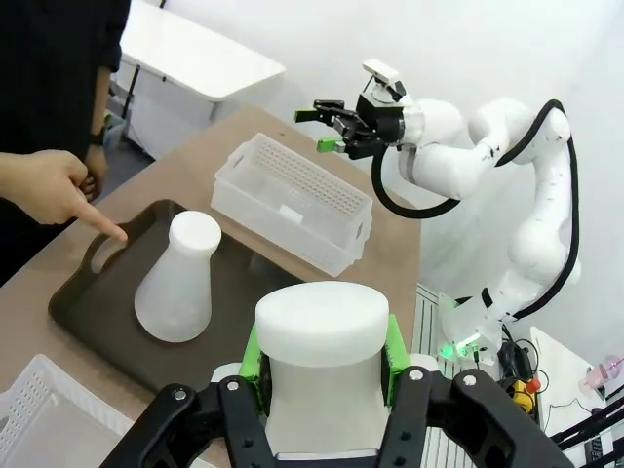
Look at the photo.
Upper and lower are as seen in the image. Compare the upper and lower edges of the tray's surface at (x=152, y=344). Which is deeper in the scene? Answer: The upper edge
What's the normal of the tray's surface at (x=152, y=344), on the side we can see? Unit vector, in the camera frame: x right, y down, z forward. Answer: [0.44, -0.65, -0.62]
